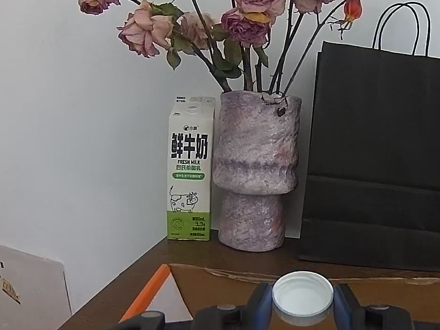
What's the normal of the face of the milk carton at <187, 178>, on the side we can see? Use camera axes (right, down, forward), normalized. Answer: (-0.04, 0.12, -0.99)
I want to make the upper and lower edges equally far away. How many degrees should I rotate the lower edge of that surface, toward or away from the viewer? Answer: turn it 9° toward the viewer
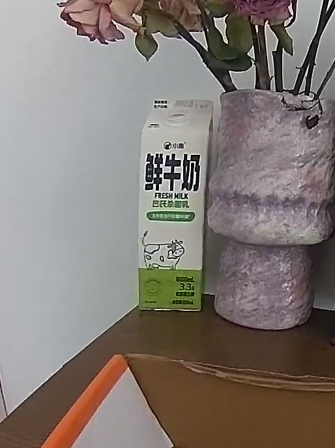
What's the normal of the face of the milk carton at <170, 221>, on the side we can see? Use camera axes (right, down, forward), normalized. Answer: (-0.15, 0.17, -0.97)
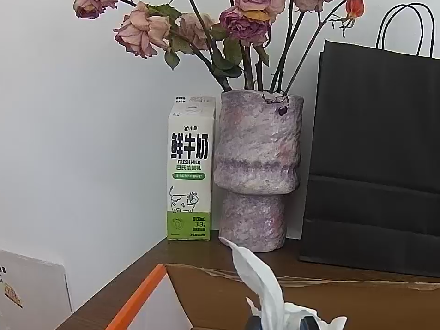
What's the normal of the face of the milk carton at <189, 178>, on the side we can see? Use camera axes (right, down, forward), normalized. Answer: (-0.05, 0.11, -0.99)
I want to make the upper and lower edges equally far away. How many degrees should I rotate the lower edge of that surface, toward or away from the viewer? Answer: turn it 9° toward the viewer
